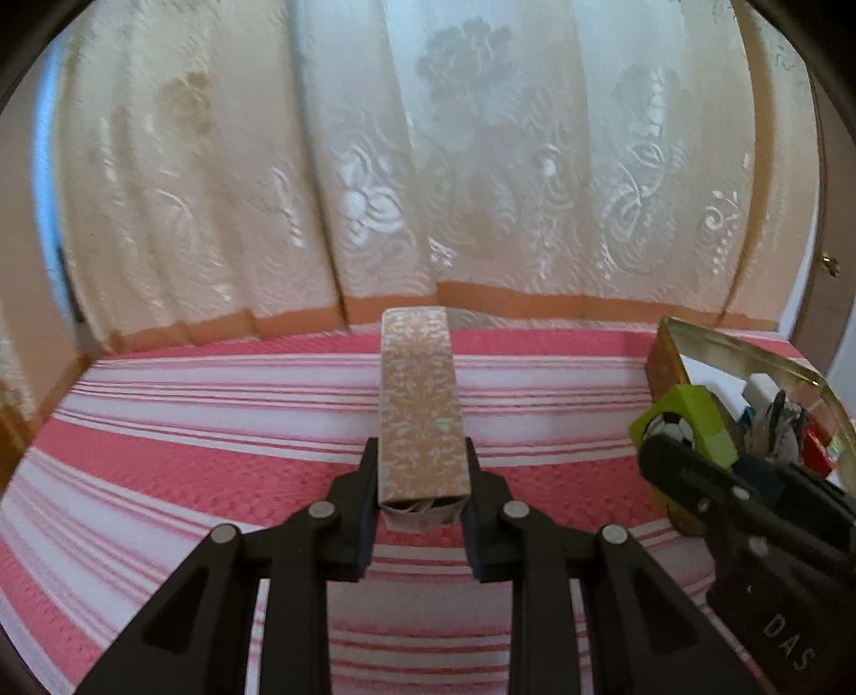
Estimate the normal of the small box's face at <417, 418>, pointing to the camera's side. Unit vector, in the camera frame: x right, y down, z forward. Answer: x=-0.07, y=-0.67, z=-0.74
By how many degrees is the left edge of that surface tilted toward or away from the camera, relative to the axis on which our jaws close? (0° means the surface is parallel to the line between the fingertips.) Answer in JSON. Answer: {"direction": "away", "degrees": 6}
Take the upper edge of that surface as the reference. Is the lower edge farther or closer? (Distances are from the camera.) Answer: Closer
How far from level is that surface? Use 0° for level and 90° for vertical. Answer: 16 degrees
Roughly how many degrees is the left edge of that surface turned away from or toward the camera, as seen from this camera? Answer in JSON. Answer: {"direction": "away", "degrees": 6}
